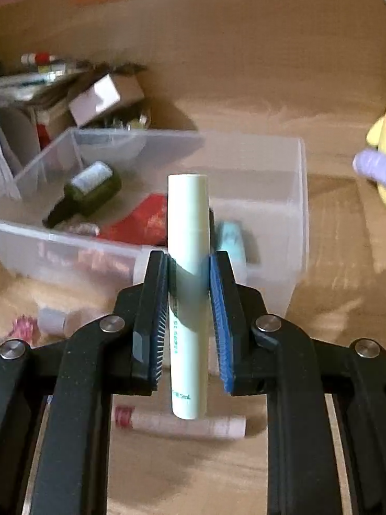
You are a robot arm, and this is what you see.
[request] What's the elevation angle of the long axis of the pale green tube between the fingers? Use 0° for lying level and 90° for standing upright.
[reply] 48 degrees.
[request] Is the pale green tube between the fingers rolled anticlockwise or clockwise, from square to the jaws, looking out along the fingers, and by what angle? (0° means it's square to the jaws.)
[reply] 0 degrees.
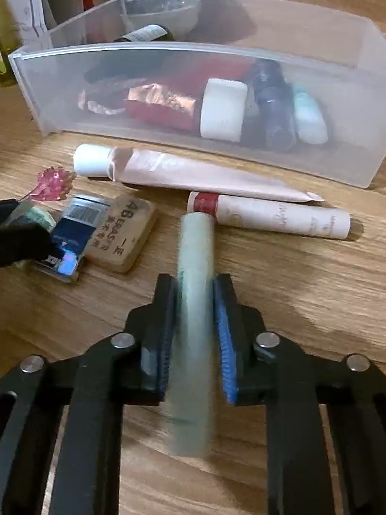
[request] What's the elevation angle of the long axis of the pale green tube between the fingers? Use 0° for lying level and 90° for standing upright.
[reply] 2 degrees.
